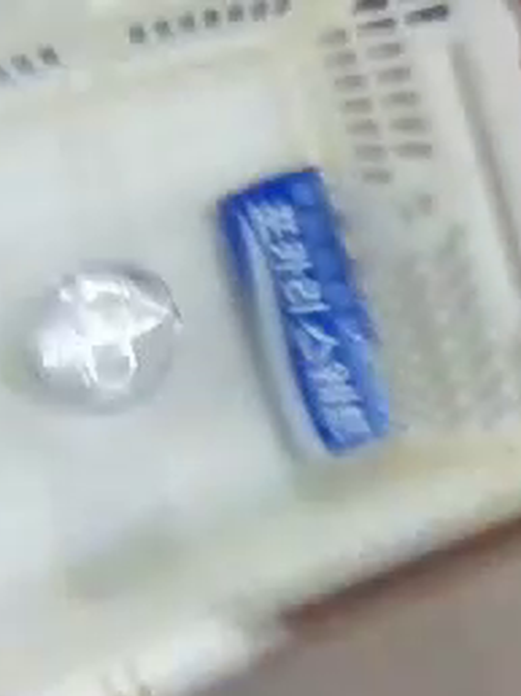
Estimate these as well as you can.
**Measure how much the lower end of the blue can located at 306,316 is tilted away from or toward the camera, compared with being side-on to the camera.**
Toward by 6 deg

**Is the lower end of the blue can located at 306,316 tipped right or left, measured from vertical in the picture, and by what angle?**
Right by 15 deg

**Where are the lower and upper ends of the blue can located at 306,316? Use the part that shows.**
346,456 and 269,175

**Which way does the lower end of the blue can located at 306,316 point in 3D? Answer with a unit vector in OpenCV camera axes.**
[0.28, 0.96, -0.08]

